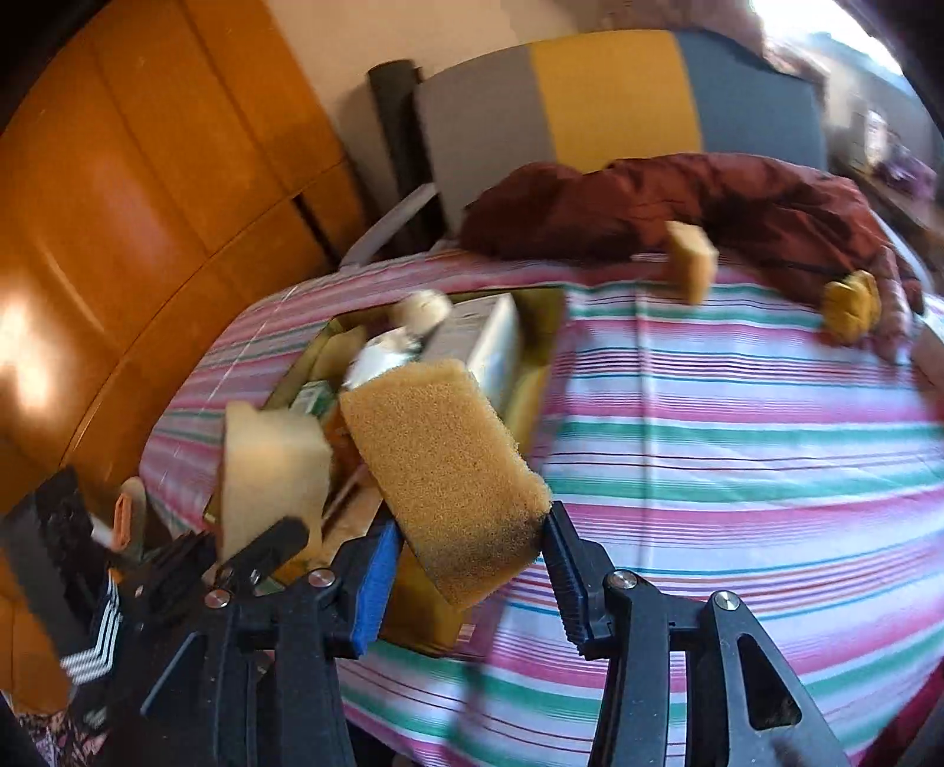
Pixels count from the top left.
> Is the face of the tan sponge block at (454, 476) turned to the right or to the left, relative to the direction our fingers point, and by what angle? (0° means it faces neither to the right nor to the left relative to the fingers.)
2° to the right
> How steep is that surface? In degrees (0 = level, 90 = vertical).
44°
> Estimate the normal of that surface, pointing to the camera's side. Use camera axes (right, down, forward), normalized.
(0.04, -0.10, -0.99)
